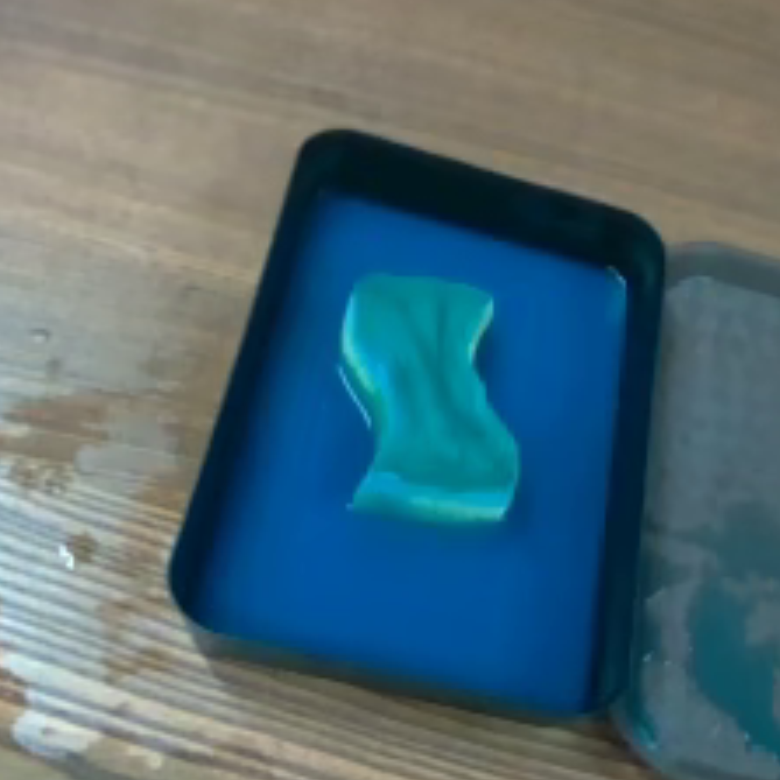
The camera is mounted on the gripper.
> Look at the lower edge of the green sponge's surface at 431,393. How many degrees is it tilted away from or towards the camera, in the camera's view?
32 degrees towards the camera
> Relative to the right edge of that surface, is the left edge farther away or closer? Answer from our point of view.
closer
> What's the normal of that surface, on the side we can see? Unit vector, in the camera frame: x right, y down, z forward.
(0.13, -0.53, -0.84)
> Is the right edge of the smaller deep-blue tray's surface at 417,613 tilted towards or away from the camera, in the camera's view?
away from the camera
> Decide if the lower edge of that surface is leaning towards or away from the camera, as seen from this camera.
towards the camera
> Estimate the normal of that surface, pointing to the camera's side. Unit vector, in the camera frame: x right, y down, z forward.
(0.16, -0.53, -0.83)
